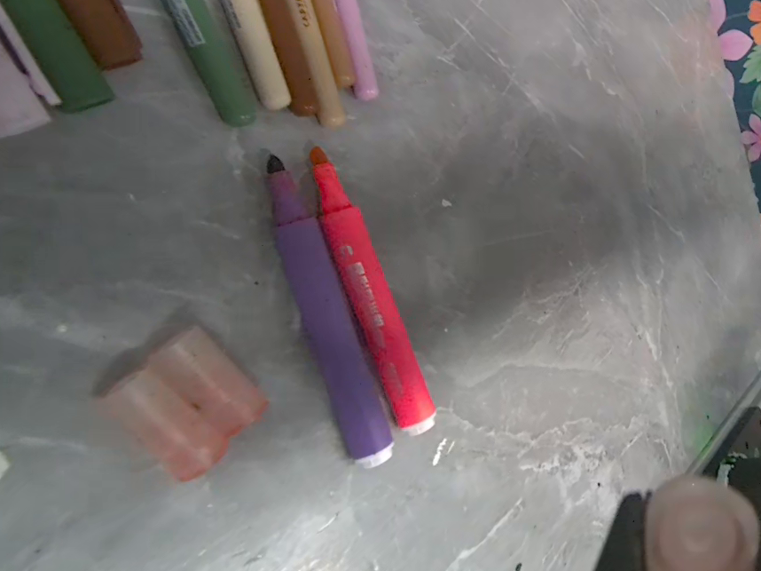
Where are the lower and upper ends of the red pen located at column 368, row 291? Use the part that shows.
column 423, row 431 and column 312, row 148
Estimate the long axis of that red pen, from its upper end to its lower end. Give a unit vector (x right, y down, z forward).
[0.37, 0.93, 0.10]
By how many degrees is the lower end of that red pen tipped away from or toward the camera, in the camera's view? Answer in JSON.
{"direction": "away", "degrees": 6}
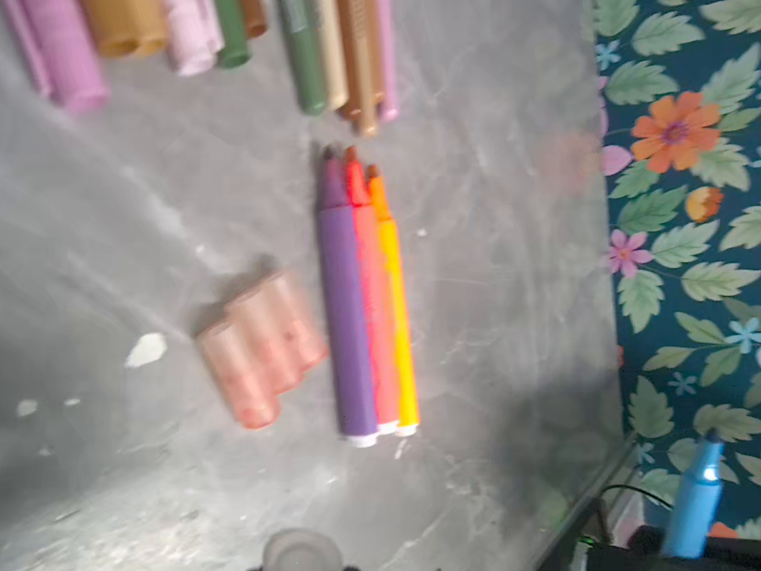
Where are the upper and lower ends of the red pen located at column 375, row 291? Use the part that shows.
column 354, row 146 and column 395, row 432
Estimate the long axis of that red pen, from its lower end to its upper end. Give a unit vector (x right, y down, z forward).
[-0.15, -0.99, -0.02]
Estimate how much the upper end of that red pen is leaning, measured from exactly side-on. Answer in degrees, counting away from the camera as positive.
-2
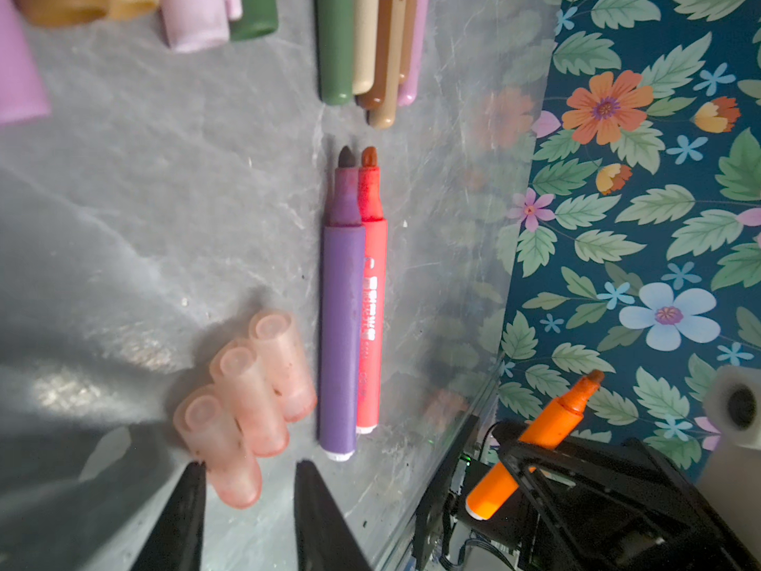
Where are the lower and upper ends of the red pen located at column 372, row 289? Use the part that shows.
column 370, row 434 and column 373, row 146
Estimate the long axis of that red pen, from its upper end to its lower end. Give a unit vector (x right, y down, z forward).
[-0.02, 0.95, 0.32]
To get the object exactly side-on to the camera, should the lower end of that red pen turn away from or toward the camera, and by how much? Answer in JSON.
{"turn": "toward", "degrees": 22}
